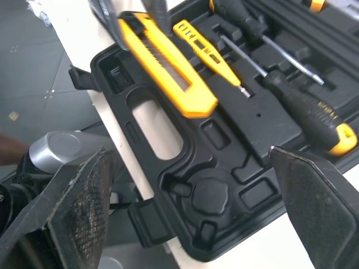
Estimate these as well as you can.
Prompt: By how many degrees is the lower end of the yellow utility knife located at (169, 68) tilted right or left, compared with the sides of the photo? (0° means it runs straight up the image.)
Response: 39° right.

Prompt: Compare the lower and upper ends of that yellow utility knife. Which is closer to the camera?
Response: Lower.

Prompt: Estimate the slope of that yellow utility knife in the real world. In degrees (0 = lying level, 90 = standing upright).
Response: 2°.

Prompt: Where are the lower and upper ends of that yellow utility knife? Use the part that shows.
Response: (208, 116) and (124, 13)

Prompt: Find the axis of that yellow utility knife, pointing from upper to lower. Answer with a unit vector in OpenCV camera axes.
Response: [0.47, 0.71, -0.52]

